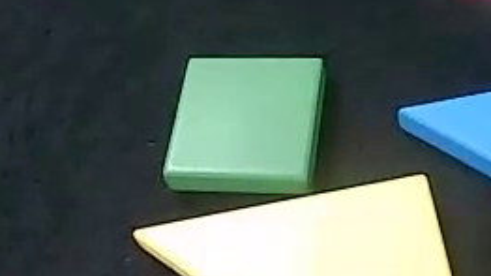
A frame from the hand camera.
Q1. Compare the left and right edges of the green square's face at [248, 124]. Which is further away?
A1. Left

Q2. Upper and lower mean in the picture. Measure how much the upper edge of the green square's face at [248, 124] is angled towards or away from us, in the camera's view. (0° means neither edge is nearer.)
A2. 34 degrees away

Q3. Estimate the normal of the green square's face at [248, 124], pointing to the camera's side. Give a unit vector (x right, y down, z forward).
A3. [-0.20, -0.54, -0.82]

